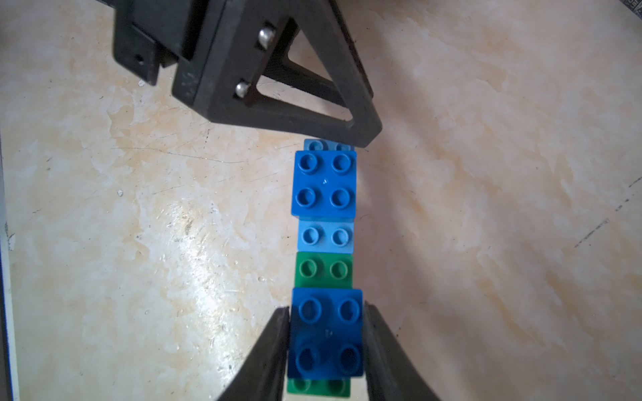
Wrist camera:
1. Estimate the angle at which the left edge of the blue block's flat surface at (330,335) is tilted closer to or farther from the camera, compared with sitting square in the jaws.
4 degrees closer.
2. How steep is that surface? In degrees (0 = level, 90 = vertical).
8 degrees.
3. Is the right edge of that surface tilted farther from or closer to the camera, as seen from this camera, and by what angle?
5 degrees farther.
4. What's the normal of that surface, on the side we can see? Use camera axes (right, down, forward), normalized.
(0.05, -0.18, -0.98)
